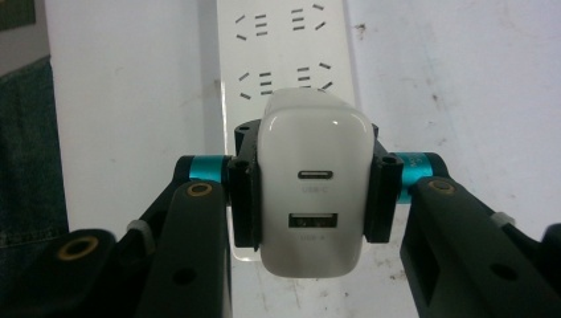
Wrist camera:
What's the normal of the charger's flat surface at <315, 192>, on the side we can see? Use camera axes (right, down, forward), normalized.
x=-0.03, y=0.29, z=-0.96
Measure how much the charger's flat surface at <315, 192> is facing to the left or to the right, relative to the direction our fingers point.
left by 2 degrees
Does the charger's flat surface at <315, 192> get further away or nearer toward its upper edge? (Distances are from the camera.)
nearer
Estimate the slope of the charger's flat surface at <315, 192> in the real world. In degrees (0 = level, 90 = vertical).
25 degrees
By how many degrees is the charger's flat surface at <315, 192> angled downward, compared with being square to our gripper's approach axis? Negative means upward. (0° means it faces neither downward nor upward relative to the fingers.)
-1
